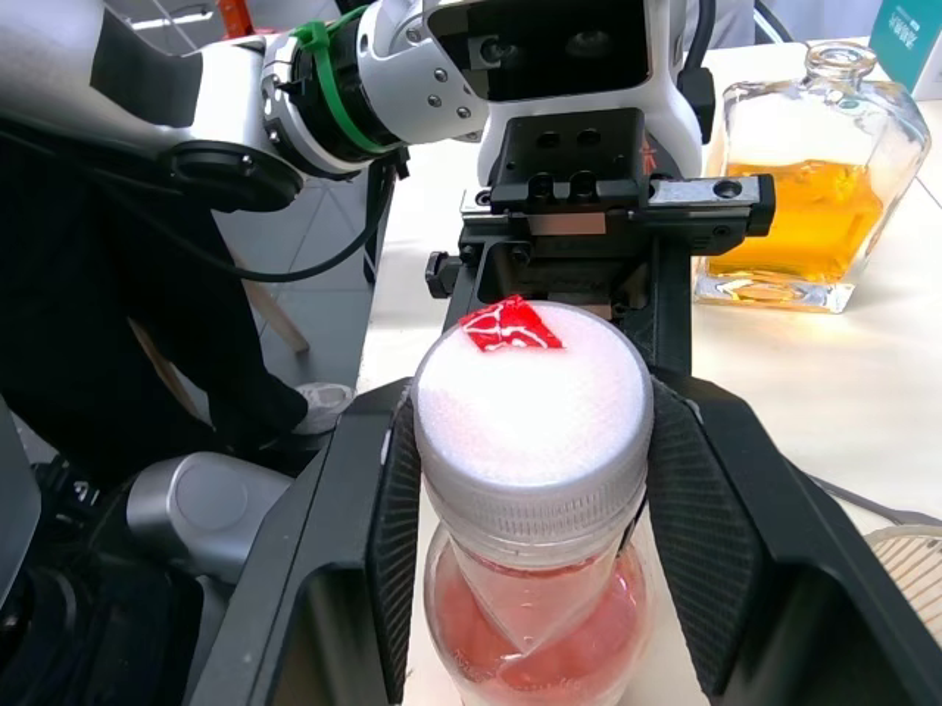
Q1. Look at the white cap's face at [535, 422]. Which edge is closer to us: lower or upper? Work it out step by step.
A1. Normal (right, down, forward): (-0.10, -0.67, -0.73)
Result: the lower edge

